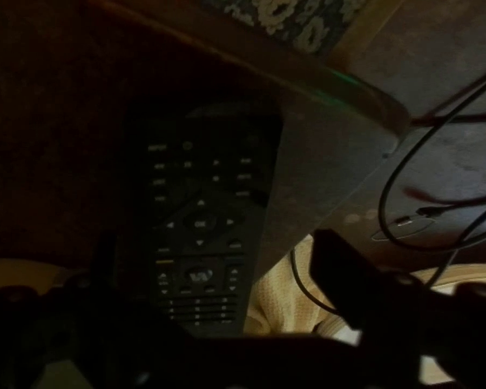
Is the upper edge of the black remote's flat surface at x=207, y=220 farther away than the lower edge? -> No
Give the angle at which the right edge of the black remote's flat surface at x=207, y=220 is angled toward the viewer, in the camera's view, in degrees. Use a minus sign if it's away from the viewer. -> -12
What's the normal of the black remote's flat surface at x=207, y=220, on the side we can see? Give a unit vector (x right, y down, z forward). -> [0.20, 0.68, -0.71]
